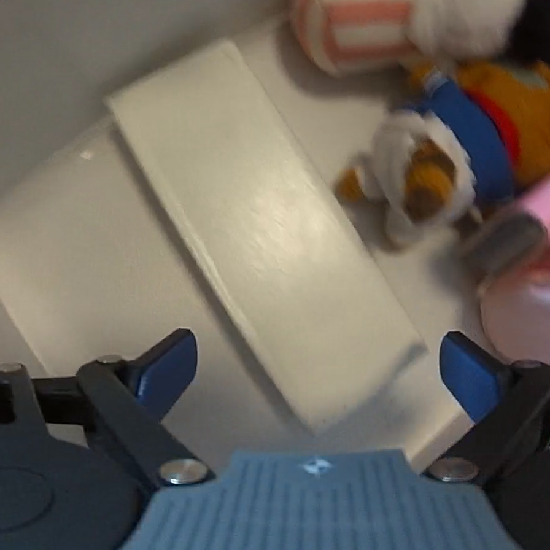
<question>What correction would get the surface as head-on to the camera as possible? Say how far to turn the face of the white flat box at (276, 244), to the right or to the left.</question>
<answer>turn it 7° to the left</answer>
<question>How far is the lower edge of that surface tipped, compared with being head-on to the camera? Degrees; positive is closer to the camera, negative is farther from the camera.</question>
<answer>6</answer>
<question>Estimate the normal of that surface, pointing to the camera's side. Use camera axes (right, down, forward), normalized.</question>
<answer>[0.11, -0.04, -0.99]</answer>
